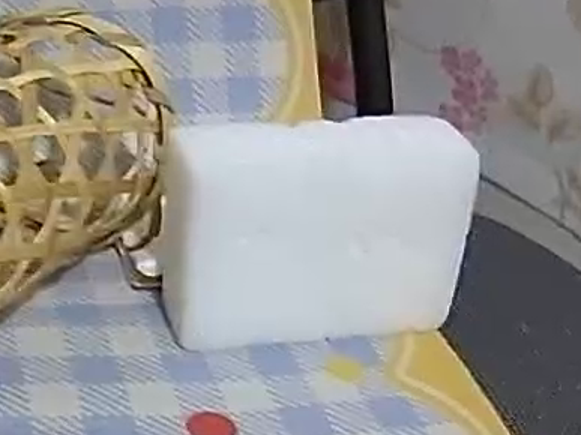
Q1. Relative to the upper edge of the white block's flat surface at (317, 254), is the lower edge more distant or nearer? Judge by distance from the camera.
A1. more distant

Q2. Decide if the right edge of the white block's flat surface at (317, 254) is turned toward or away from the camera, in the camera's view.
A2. away

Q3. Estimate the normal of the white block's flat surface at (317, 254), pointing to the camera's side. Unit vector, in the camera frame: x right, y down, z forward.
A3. (0.35, 0.45, -0.82)

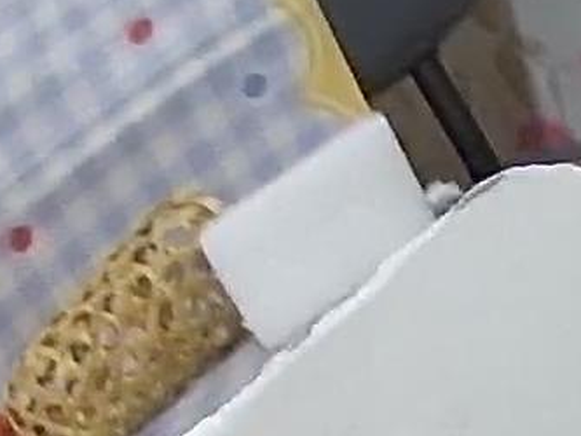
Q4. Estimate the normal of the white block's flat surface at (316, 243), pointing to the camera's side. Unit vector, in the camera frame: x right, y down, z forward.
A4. (-0.03, 0.12, -0.99)

